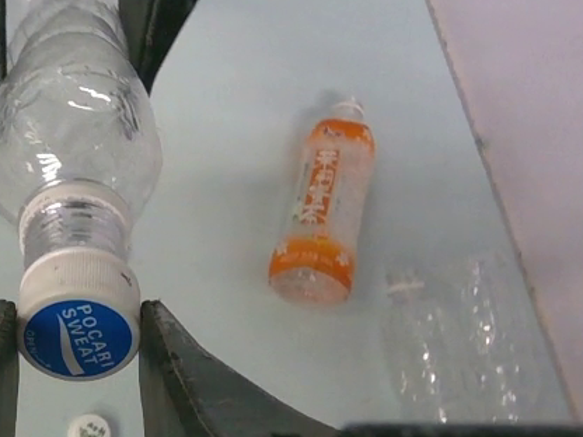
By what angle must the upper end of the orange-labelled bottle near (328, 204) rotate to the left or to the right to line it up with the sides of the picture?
turn it 12 degrees to the left

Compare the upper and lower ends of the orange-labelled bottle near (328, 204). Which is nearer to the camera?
the lower end

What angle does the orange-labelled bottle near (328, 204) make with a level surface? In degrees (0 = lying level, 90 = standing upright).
0 degrees

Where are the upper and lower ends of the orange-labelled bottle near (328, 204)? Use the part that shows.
(350, 99) and (306, 305)

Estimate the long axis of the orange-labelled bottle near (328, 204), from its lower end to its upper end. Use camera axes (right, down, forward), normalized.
x=0.19, y=-0.81, z=0.55

